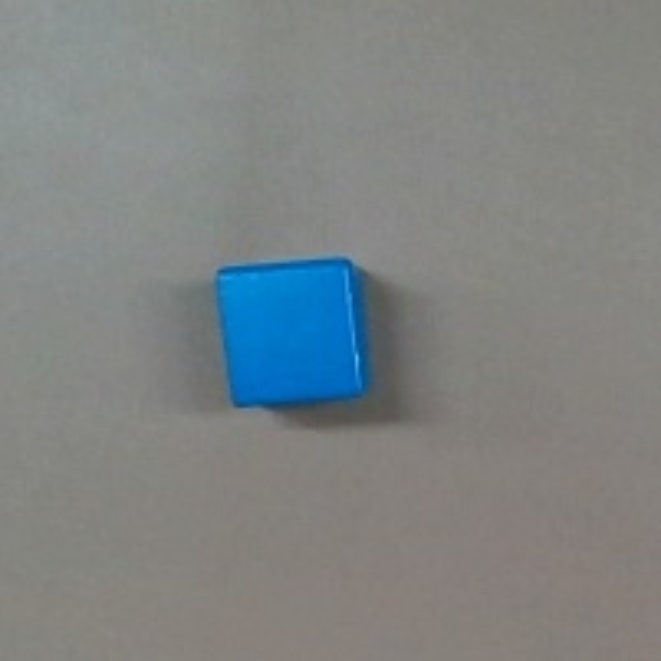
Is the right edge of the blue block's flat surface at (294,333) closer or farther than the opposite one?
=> closer
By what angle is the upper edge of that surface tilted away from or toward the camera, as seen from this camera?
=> 1° away
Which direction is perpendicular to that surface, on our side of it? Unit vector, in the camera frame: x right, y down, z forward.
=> (-0.14, -0.02, -0.99)
